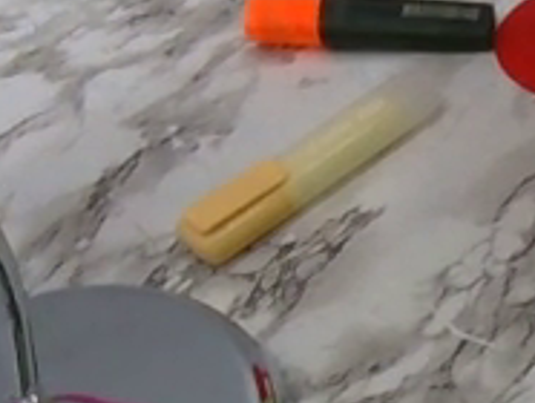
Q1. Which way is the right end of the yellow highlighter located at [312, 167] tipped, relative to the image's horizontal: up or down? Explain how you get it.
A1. Ends: right [432, 88]; left [189, 248]
Result: up

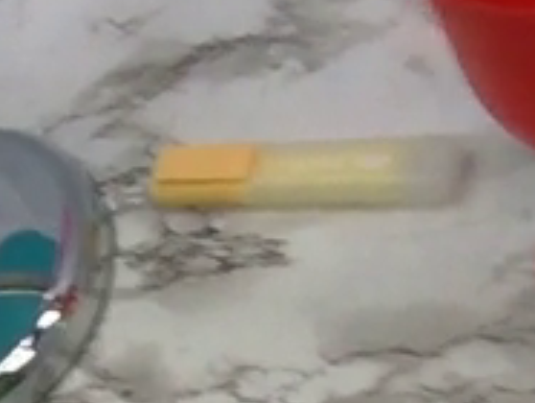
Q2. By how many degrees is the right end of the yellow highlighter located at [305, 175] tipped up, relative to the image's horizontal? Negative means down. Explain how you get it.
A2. Ends: right [470, 170]; left [151, 180]
Result: 2

